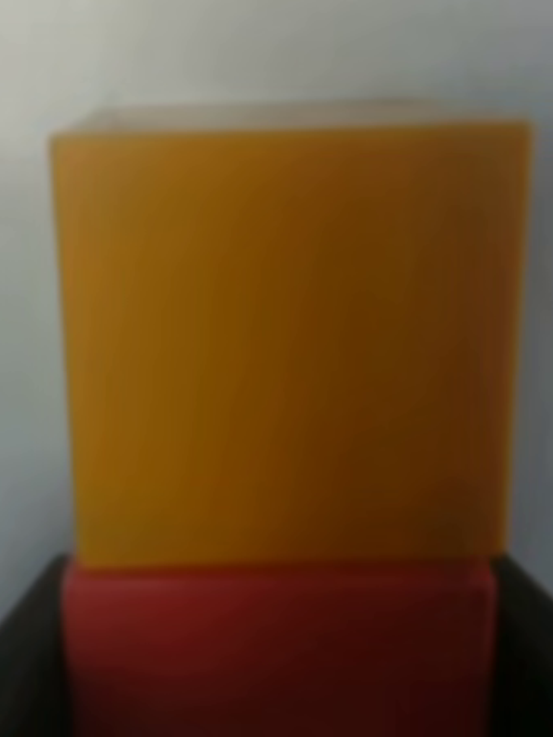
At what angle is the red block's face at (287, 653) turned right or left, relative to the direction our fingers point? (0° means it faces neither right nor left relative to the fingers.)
0°.
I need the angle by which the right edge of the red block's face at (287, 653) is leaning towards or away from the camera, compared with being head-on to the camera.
4° away.
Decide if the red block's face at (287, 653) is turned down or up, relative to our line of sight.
Down.
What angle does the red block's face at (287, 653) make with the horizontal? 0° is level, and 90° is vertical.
5°.
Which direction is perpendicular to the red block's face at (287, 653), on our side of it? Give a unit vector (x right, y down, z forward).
x=0.05, y=0.29, z=-0.96
